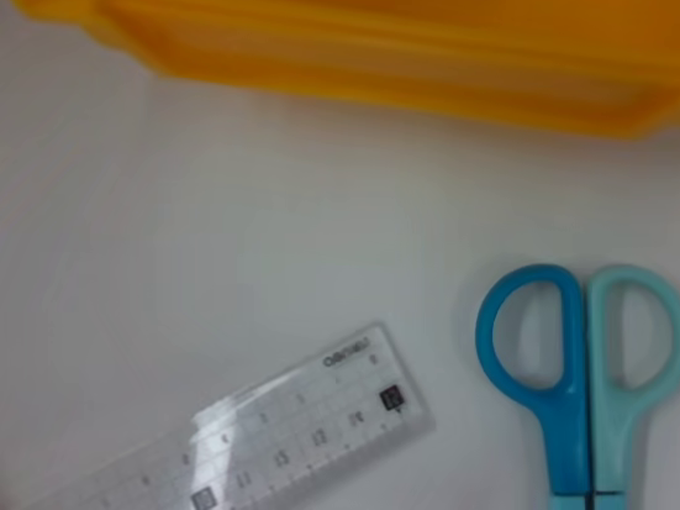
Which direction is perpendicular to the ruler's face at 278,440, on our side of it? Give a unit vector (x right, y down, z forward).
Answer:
(-0.07, -0.09, -0.99)
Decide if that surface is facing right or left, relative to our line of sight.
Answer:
left
